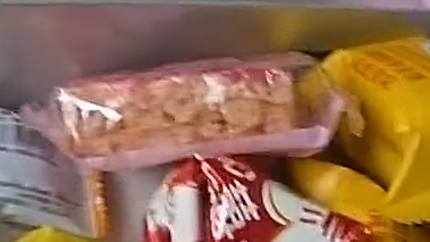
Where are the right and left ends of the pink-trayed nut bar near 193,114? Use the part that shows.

343,98 and 41,131

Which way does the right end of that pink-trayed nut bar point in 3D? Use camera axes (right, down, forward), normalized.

(0.99, -0.11, 0.00)

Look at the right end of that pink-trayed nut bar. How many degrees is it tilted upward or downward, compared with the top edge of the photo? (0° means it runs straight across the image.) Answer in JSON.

{"direction": "up", "degrees": 6}

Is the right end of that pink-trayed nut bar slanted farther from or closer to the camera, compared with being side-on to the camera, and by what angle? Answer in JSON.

{"direction": "closer", "degrees": 1}

